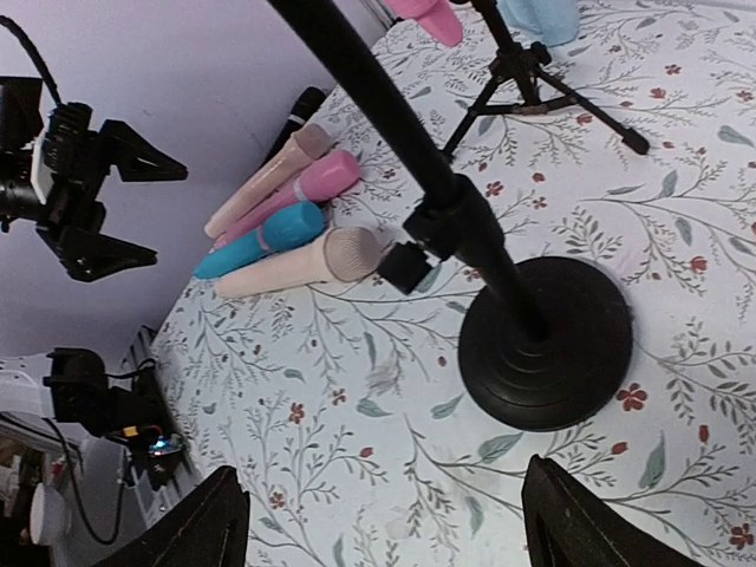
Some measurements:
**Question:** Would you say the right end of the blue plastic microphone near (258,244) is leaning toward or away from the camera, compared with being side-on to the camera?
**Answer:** Toward

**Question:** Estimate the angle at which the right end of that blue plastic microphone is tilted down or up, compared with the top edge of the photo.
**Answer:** Up by 26°

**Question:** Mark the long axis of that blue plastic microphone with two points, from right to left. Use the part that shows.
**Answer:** (323,214) and (194,275)

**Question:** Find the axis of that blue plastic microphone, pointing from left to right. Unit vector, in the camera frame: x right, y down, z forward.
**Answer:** (0.79, -0.21, -0.57)

